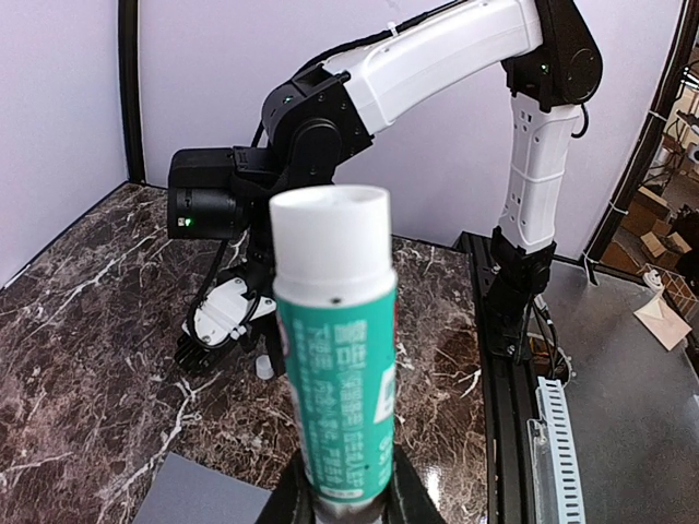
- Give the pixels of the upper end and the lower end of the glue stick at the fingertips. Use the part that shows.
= x=323, y=186 and x=356, y=521
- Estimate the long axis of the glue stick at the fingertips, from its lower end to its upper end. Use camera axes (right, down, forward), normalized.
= (-0.07, -0.94, -0.33)
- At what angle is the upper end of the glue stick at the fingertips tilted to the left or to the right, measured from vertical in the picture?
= To the left by 6 deg.
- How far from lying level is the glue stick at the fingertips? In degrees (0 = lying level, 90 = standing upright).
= 67 deg.
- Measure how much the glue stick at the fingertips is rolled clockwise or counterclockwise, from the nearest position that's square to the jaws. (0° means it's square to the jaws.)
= Counterclockwise by 3 deg.
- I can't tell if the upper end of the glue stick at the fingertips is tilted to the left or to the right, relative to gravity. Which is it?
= To the left.
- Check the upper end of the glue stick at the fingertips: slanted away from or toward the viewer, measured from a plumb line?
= Away from the viewer.
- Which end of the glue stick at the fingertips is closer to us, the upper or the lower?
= The upper end.
